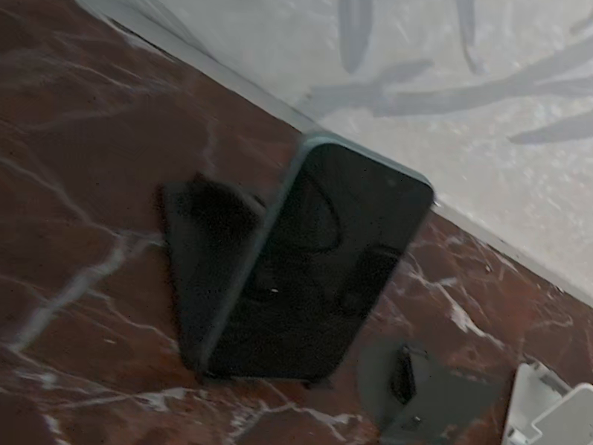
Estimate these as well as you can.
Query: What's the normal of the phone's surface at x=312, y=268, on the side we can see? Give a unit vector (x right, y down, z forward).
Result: x=0.26, y=0.57, z=-0.78
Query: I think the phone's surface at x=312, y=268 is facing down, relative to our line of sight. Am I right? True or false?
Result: true
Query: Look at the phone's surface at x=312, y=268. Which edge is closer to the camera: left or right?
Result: the left edge
